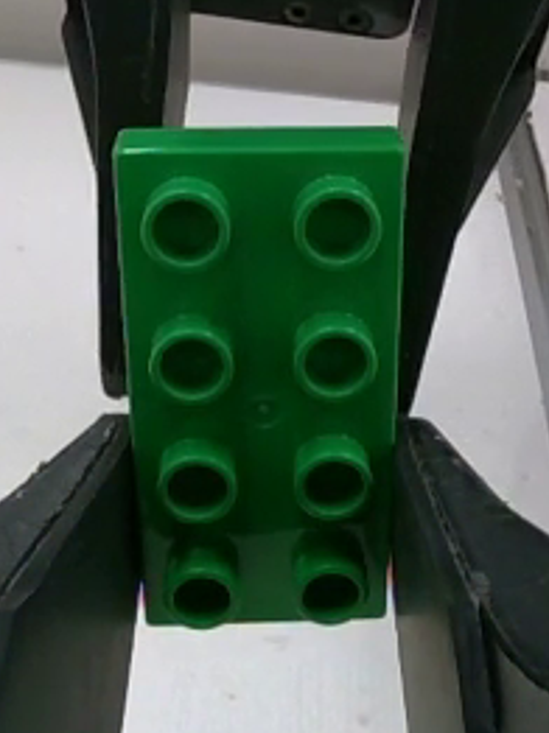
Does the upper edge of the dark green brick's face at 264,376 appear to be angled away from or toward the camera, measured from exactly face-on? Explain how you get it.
Normal (right, down, forward): [0.06, 0.45, -0.89]
Result: Toward.
